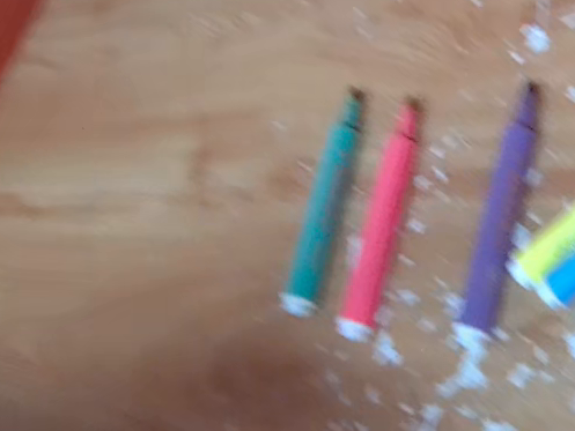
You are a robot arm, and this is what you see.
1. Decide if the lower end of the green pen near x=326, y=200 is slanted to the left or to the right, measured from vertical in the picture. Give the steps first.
Ends: lower x=295, y=315; upper x=356, y=89
Result: left
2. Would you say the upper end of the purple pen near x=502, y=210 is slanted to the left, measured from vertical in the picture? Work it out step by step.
Ends: upper x=533, y=82; lower x=470, y=341
Result: no
